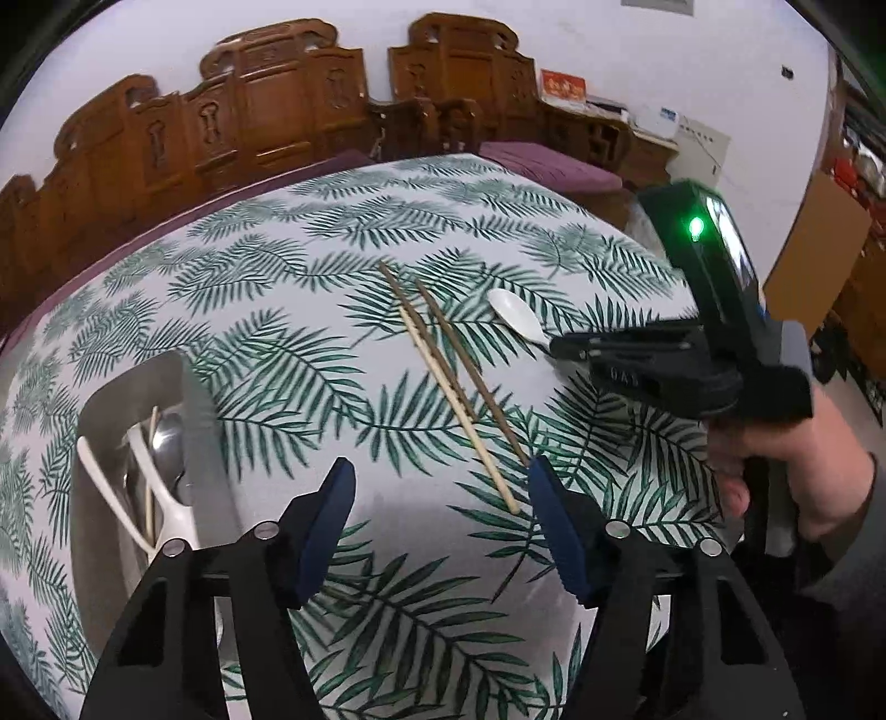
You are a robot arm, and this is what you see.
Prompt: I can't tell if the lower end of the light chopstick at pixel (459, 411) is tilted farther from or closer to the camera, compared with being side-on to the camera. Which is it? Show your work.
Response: Ends: lower (518, 514); upper (400, 308)
Axis, upper to lower (right, down, forward): [0.42, 0.69, -0.60]
Result: Closer

